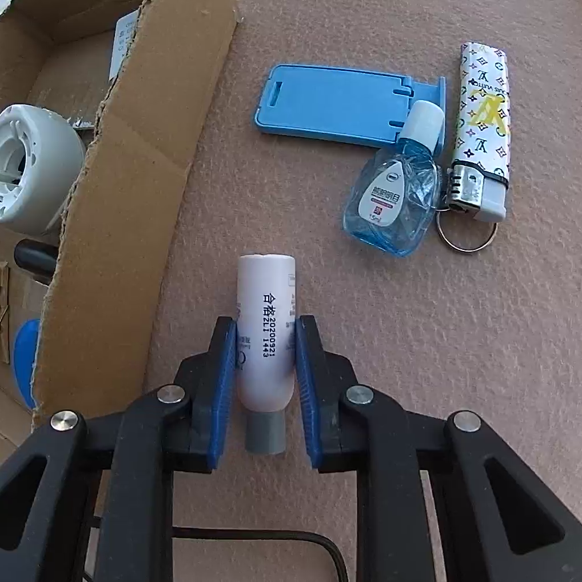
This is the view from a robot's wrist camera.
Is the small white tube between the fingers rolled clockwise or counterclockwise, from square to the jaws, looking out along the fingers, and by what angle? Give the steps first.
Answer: Ends: upper (265, 254); lower (266, 454)
Axis, lower to upper (right, down, forward): (-0.01, -1.00, -0.04)
Fingers: (-0.07, -0.40, 0.91)
Result: 0°
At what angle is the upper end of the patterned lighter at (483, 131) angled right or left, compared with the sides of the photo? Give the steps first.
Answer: Ends: upper (485, 43); lower (473, 219)
Result: right by 4°
